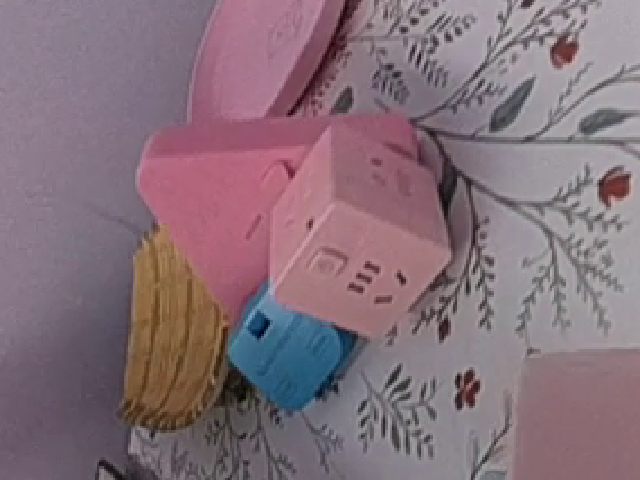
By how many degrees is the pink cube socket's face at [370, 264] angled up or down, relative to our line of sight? 41° down
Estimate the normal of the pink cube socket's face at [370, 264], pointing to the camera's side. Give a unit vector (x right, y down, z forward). [0.06, 0.62, -0.78]
